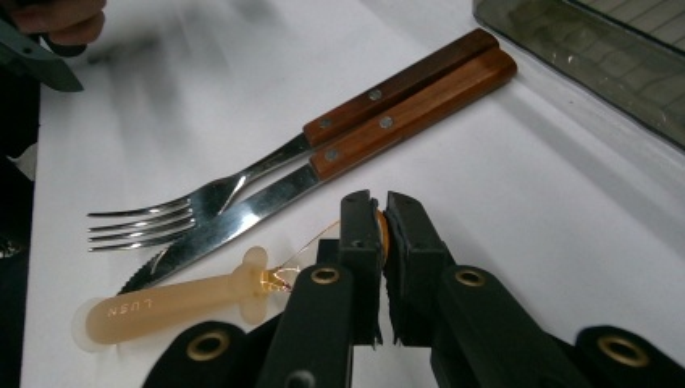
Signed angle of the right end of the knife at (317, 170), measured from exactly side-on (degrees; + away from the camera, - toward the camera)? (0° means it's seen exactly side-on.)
-5
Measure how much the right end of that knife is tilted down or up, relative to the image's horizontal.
up by 31 deg
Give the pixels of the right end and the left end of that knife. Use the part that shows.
(510, 54) and (119, 291)
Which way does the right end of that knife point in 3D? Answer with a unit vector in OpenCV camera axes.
x=0.86, y=-0.52, z=-0.03
